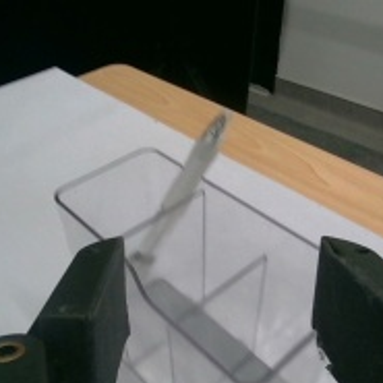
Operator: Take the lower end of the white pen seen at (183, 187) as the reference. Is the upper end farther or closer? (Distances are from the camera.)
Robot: Closer.
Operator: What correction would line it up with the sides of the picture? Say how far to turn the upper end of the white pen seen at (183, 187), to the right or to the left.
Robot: Turn it 30 deg left.
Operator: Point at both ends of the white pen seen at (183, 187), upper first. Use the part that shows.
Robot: (227, 112) and (140, 260)
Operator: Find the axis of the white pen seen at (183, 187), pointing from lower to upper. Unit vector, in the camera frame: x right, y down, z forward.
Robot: (0.49, -0.82, -0.30)
